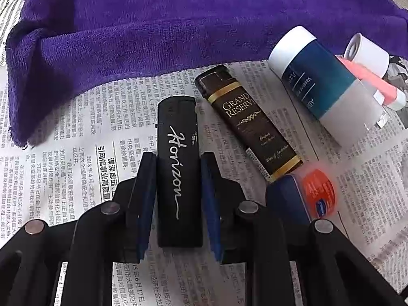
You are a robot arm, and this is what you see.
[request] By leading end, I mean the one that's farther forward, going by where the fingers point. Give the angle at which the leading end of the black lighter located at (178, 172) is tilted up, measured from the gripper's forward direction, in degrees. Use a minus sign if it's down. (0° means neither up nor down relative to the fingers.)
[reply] 44
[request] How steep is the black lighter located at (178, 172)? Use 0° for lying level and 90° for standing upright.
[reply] 1 degree
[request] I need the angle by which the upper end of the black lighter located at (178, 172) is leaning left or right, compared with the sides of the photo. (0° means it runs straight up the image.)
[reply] 1 degree left
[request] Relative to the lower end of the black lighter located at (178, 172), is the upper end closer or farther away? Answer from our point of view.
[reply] Farther away
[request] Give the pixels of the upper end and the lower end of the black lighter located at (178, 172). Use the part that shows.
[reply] (177, 96) and (179, 247)
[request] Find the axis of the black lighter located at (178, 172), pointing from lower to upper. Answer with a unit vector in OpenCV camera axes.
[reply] [-0.06, -0.95, 0.30]
